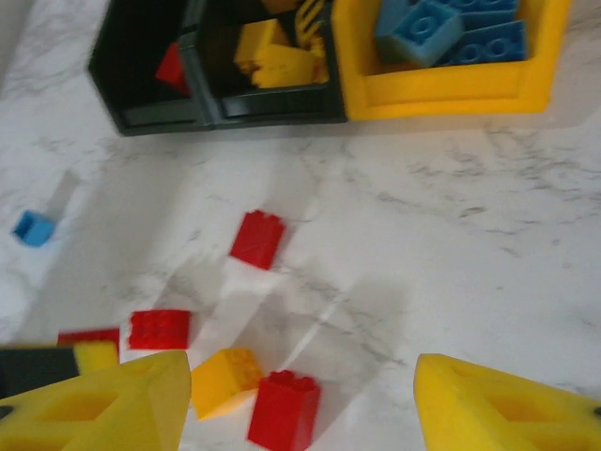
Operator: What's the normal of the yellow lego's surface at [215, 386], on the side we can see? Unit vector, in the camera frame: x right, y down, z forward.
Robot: x=-0.42, y=-0.27, z=-0.87
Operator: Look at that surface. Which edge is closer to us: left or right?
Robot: Right.
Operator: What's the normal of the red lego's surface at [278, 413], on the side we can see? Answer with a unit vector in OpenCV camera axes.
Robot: x=-0.38, y=-0.27, z=-0.89
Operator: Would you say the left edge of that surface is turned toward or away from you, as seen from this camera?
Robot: Away.
